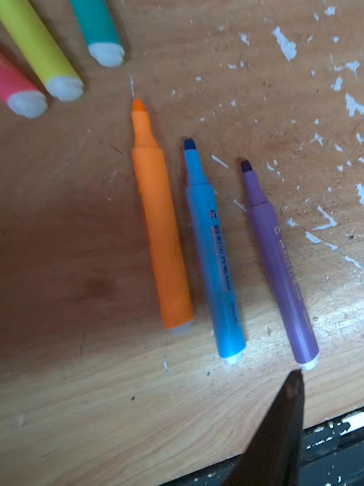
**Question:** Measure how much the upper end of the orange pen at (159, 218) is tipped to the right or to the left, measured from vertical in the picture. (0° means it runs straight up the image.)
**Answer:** 11° to the left

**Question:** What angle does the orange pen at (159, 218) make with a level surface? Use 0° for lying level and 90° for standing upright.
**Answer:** 1°

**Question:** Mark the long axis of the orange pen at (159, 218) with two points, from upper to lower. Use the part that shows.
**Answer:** (137, 98) and (180, 328)

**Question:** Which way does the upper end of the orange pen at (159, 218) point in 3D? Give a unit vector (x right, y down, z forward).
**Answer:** x=-0.19, y=-0.98, z=-0.01

